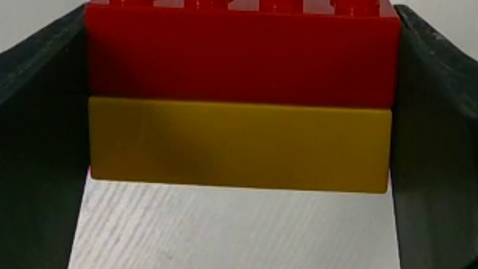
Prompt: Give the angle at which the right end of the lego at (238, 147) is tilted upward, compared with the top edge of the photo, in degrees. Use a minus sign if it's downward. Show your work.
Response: Ends: right (391, 153); left (84, 139)
Result: -3

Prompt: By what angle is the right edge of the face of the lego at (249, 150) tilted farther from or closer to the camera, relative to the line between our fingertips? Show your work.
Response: Normal (right, down, forward): x=-0.09, y=0.52, z=-0.85
Line between the fingertips: x=1.00, y=0.01, z=-0.03
Result: 3 degrees closer to the camera

